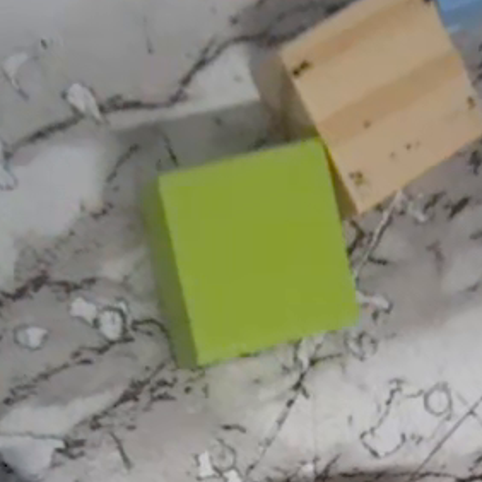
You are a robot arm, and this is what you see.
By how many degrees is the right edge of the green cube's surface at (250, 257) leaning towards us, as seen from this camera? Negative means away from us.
-18
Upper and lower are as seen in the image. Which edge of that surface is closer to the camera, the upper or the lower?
The lower edge.
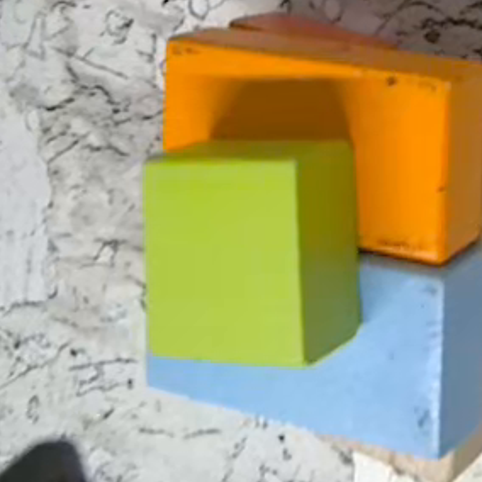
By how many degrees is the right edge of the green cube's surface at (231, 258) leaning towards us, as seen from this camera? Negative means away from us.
41
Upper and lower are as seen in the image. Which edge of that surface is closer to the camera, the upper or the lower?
The upper edge.
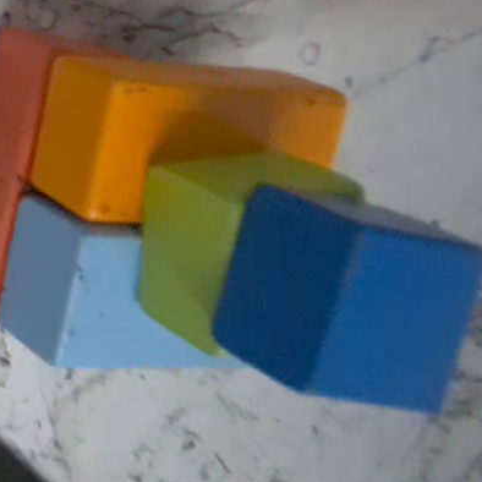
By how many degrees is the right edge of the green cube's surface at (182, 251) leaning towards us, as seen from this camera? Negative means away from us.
34
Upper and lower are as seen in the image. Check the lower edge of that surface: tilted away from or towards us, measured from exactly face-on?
Away from us.
